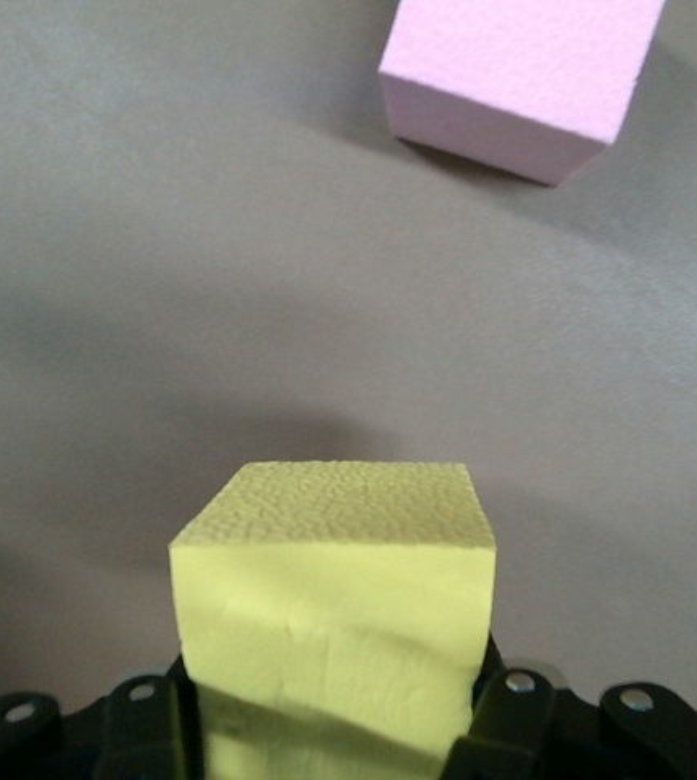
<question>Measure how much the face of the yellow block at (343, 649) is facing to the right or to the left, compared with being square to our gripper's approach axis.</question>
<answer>1 deg left.</answer>
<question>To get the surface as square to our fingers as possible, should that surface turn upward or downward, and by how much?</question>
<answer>Turn it 5 deg up.</answer>
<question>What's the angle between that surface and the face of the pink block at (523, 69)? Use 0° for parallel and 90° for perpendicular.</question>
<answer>2 deg.</answer>
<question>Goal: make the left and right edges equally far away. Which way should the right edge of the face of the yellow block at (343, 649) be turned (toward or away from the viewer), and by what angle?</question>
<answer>Turn it 5 deg away from the viewer.</answer>
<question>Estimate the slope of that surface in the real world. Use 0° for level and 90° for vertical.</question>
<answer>4 deg.</answer>
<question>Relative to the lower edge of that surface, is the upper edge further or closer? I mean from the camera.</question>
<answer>Closer.</answer>
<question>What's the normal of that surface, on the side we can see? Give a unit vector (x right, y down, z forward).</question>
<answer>[-0.07, 0.20, -0.98]</answer>
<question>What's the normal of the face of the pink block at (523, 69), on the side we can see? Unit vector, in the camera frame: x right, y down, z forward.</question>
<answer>[-0.10, 0.19, -0.98]</answer>
